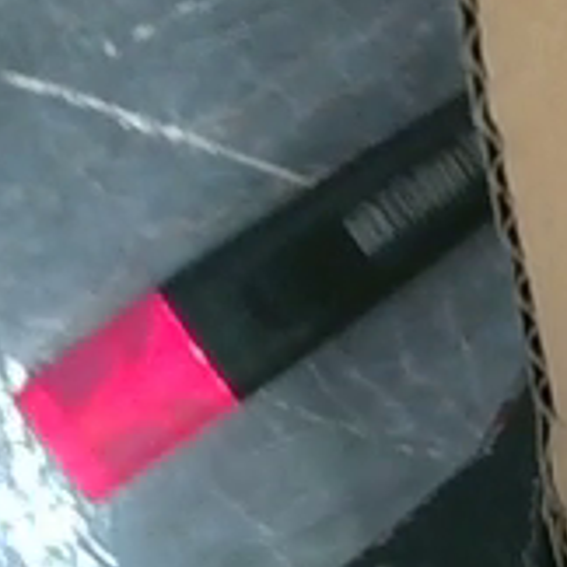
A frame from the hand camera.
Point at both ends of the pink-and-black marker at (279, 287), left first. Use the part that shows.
(50, 452) and (490, 135)
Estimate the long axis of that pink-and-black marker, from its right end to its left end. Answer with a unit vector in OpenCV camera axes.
(-0.81, 0.59, -0.07)
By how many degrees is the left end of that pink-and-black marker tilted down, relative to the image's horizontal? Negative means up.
36
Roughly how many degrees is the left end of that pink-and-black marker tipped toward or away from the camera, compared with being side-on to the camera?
Toward the camera by 4 degrees
